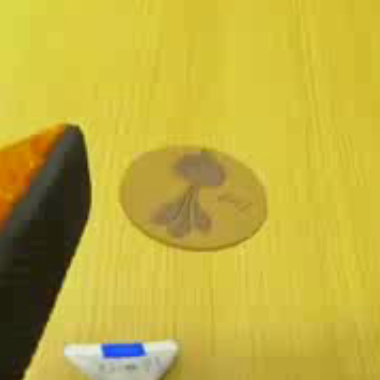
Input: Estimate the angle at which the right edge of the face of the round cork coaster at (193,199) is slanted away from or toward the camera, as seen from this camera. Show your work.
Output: Normal (right, down, forward): [0.17, -0.55, -0.82]
Result: away by 12°
